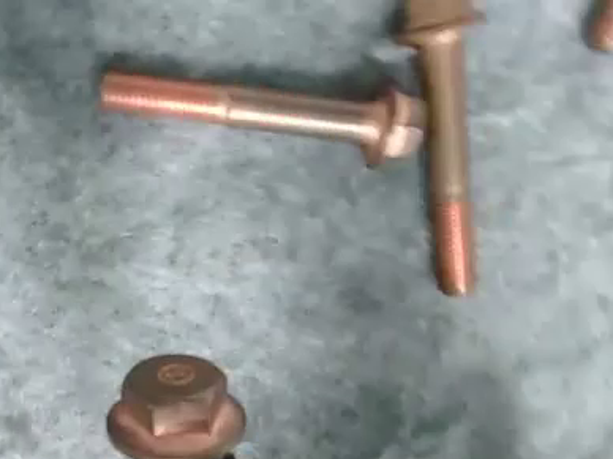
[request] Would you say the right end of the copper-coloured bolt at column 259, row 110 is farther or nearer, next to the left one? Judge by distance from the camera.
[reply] farther
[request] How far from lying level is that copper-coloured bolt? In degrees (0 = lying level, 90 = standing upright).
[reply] 3°
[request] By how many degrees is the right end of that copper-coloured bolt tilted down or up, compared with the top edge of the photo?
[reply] 8° down
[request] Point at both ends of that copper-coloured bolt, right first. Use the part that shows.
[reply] column 423, row 131 and column 100, row 88
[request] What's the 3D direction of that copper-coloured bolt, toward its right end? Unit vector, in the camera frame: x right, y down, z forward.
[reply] [0.96, 0.13, 0.24]
